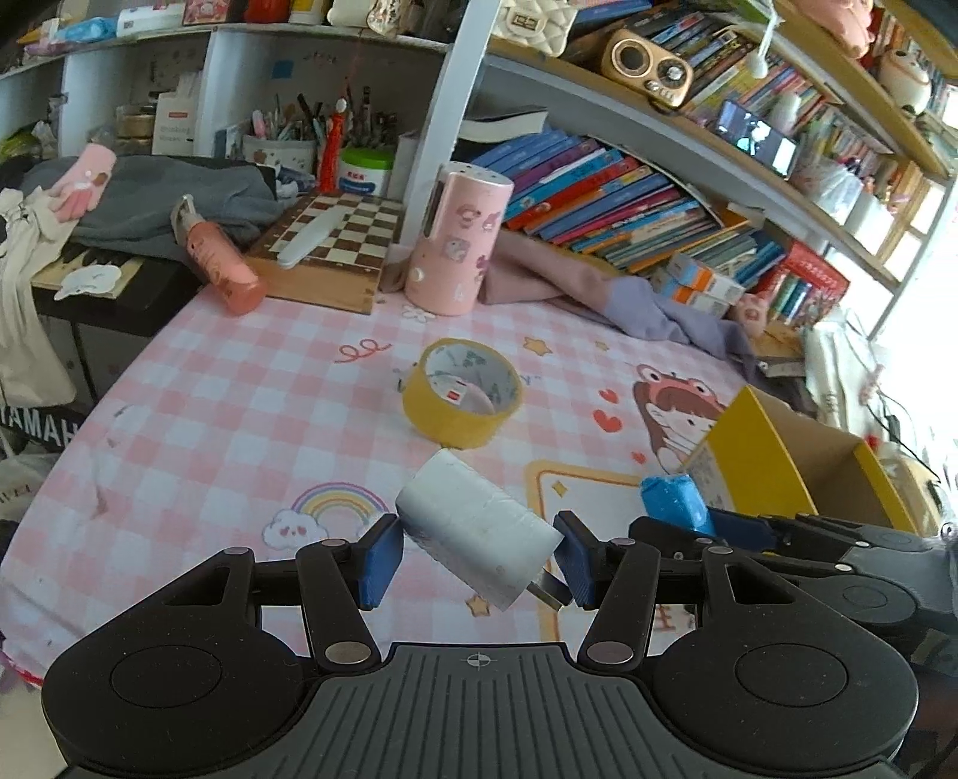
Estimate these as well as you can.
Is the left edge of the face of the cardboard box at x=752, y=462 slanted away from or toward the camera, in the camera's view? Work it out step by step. Normal (right, down, forward): x=-0.95, y=-0.27, z=-0.16
Result: Away from the camera.
